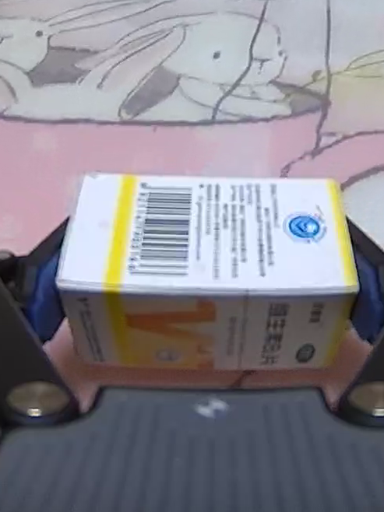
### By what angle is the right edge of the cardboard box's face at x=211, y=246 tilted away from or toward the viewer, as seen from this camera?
2° away.

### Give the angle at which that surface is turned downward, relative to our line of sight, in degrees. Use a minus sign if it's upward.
-40

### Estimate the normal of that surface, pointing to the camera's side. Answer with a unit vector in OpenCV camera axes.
(0.00, -0.63, -0.78)

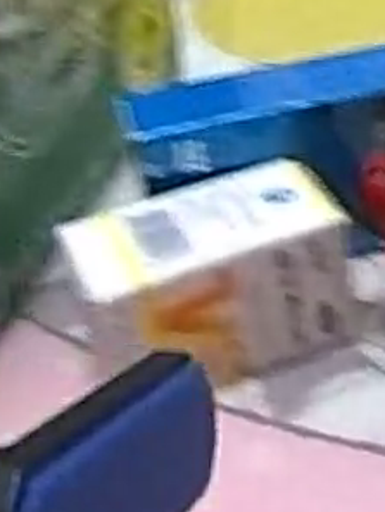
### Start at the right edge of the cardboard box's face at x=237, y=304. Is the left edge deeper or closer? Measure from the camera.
Closer.

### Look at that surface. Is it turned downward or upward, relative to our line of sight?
Down.

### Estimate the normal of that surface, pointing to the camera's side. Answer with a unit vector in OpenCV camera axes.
(0.33, 0.46, -0.83)

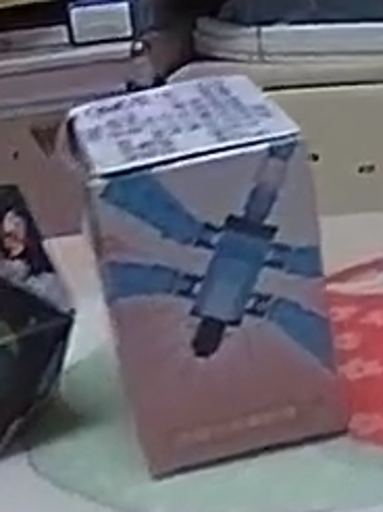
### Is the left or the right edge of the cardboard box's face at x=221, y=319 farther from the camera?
Right.

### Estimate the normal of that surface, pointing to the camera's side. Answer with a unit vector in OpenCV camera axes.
(0.14, 0.30, -0.95)

